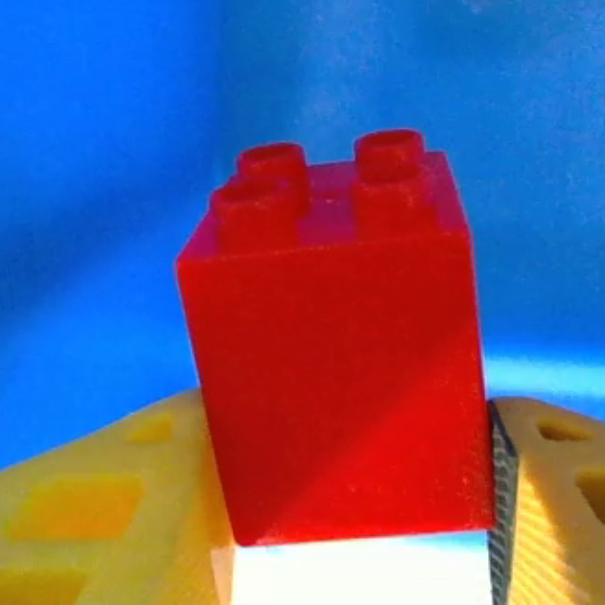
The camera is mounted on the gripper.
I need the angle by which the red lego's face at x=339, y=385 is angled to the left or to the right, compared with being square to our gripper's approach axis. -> 1 deg left
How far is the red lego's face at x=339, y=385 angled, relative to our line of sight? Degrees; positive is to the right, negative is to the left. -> -2
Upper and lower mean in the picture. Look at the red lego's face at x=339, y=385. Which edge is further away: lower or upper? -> lower
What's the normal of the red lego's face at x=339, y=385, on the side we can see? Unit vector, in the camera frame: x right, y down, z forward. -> (-0.08, 0.42, -0.91)
